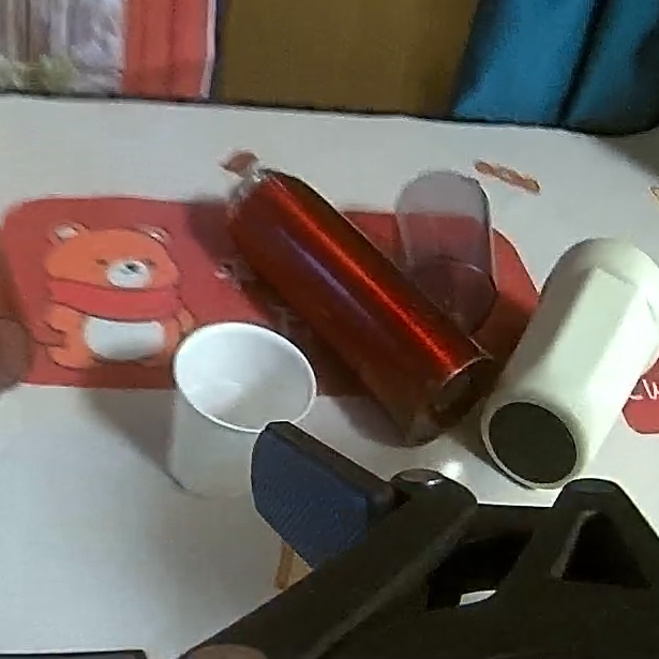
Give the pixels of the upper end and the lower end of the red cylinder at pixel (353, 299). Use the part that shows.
(242, 183) and (459, 420)

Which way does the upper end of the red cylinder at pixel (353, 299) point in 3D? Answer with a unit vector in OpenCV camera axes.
[-0.58, -0.65, 0.49]

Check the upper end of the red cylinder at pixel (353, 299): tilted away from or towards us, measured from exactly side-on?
Away from us.

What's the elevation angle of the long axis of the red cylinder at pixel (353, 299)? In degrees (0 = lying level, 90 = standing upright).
1°.

